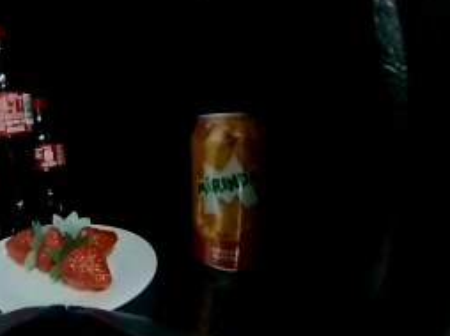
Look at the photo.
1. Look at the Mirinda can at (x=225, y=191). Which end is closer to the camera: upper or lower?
Upper.
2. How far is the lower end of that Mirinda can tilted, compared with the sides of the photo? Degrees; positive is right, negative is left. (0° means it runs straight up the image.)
-2
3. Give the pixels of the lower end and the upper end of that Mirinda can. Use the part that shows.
(x=219, y=268) and (x=224, y=114)
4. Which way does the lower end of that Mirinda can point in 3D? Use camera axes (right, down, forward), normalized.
x=-0.01, y=0.99, z=0.17
